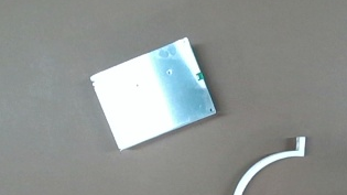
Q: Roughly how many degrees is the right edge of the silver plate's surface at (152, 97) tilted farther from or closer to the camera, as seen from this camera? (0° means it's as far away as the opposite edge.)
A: Closer to the camera by 7°.
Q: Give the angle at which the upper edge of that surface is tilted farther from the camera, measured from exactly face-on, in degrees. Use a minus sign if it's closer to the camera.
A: 2
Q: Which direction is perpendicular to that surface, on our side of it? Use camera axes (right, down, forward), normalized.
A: (-0.07, -0.04, -1.00)
